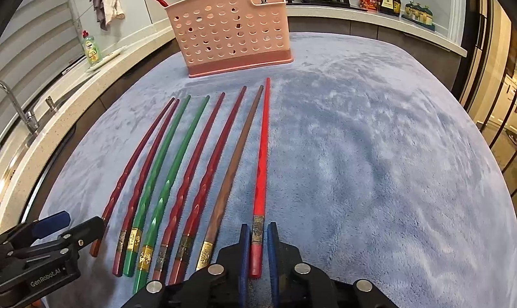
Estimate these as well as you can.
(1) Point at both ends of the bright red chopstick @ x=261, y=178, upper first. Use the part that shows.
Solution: x=268, y=77 and x=254, y=278
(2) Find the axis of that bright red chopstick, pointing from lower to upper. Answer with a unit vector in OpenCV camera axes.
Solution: [0.06, -0.72, 0.69]
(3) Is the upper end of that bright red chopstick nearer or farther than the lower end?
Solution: Farther
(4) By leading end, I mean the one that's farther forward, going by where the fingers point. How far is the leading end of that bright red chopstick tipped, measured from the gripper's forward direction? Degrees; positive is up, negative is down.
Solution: 39
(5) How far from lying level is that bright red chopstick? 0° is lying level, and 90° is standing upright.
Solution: 0°
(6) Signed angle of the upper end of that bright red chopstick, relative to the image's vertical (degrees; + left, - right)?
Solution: -4
